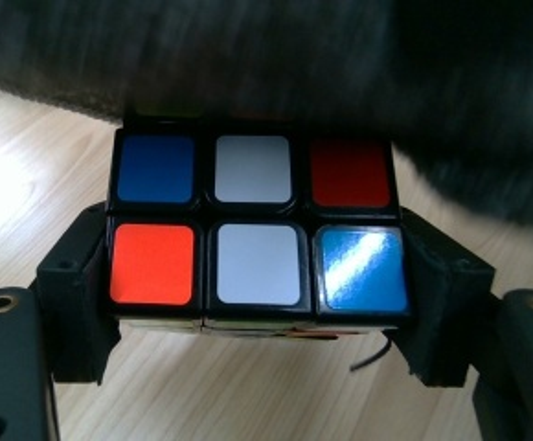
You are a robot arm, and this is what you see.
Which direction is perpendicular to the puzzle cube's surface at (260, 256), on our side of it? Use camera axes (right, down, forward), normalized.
(0.13, -0.28, -0.95)

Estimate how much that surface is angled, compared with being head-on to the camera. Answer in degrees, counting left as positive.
-7

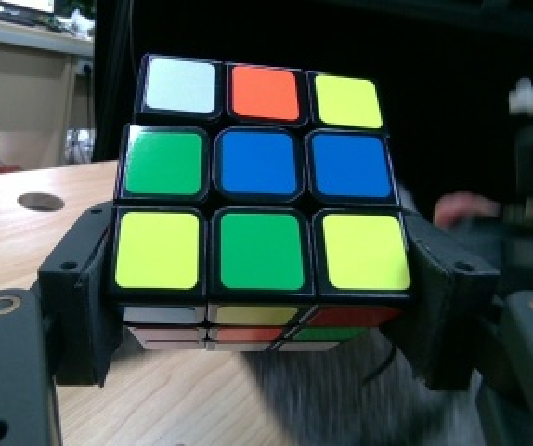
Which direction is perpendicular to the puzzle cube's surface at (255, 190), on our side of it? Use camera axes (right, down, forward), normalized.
(0.17, -0.38, -0.91)

